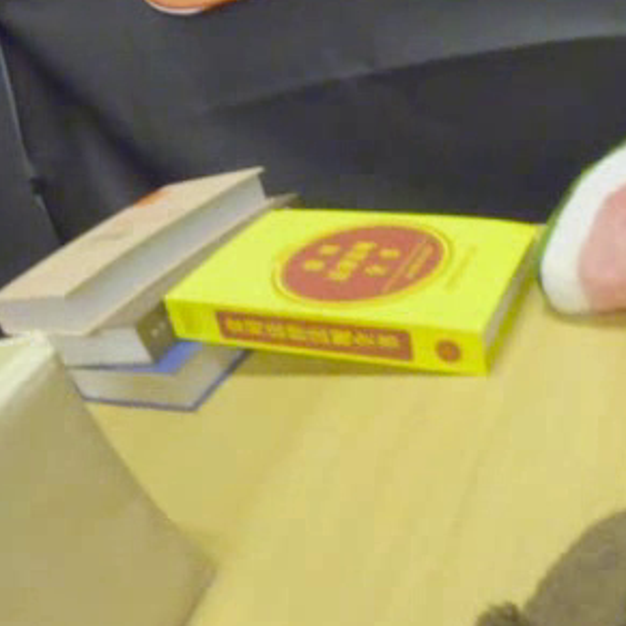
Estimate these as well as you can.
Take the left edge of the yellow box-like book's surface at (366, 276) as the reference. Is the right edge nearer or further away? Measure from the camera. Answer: Nearer
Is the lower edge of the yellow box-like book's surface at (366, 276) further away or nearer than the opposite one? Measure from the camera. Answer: Nearer
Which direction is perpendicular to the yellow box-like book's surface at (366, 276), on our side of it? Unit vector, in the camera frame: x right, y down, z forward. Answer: x=-0.19, y=-0.82, z=-0.54
